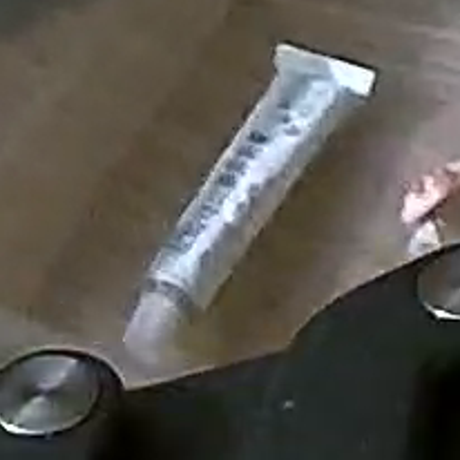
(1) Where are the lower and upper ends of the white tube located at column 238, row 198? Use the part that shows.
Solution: column 133, row 346 and column 346, row 50
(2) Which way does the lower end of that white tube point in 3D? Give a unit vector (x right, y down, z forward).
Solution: (-0.53, 0.73, -0.44)
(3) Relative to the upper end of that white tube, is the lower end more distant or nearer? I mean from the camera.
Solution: Nearer
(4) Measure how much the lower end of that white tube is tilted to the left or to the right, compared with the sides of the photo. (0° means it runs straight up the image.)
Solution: 36° left
